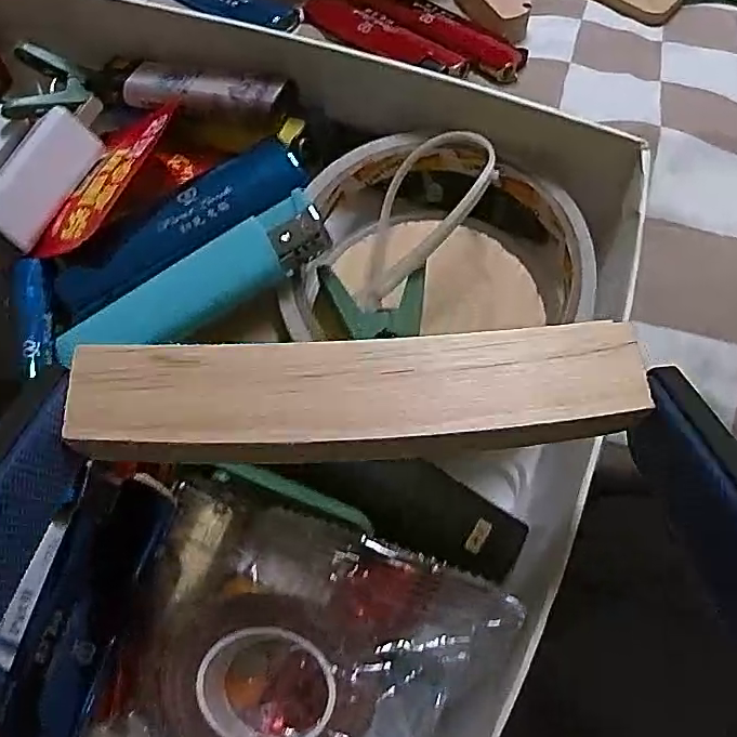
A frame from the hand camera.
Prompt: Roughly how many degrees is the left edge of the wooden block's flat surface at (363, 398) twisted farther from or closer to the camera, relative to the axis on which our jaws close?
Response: farther by 1°

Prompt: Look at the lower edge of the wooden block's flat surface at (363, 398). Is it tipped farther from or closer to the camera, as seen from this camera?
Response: closer

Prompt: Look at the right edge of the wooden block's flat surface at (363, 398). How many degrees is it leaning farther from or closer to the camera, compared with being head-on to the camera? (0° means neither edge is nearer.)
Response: 0°

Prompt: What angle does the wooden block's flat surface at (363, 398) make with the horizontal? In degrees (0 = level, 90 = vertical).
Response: 6°

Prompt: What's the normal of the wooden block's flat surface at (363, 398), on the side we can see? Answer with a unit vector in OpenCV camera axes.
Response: x=0.00, y=-0.49, z=-0.87

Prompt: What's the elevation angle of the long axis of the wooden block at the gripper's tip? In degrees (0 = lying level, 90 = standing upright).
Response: 1°

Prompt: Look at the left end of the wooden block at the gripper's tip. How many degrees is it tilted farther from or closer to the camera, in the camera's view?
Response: closer by 1°

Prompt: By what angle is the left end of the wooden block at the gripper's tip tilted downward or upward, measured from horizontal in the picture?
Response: down by 3°

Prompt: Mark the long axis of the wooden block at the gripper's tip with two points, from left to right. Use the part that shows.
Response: (62, 400) and (649, 374)

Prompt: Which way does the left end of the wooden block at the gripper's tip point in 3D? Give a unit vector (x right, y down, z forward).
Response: x=-1.00, y=0.05, z=-0.03

